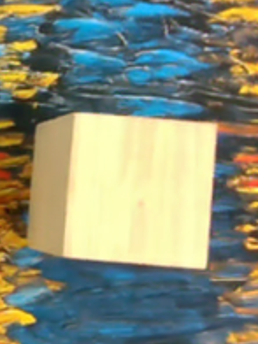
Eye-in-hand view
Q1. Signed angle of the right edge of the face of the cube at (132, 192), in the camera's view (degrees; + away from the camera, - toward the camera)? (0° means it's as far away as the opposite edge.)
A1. 20

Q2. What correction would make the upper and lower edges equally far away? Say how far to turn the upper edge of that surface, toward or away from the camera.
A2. 0 deg

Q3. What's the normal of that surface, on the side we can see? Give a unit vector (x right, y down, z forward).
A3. [0.34, -0.03, -0.94]

